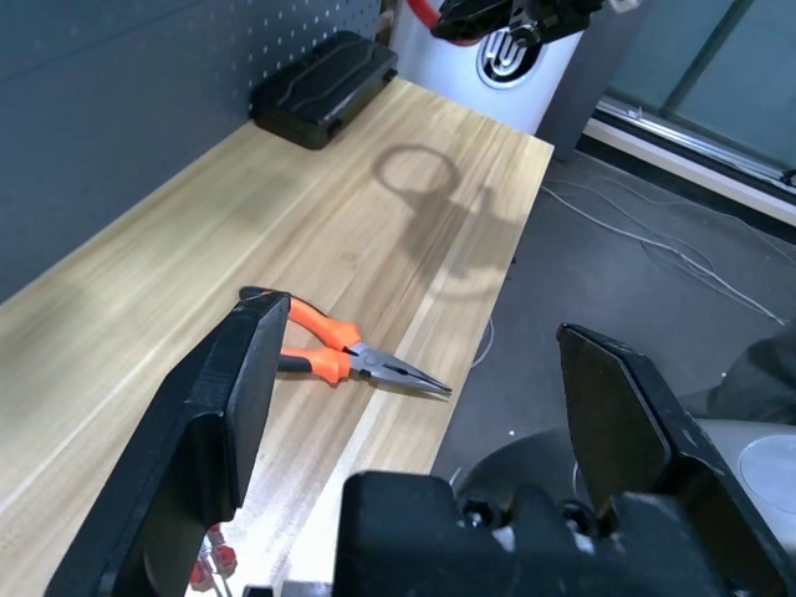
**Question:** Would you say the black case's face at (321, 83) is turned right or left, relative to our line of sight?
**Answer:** Right.

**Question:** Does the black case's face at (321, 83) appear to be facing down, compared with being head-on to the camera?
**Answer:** Nope.

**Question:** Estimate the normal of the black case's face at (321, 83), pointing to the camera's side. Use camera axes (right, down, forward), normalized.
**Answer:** [0.27, -0.56, -0.78]

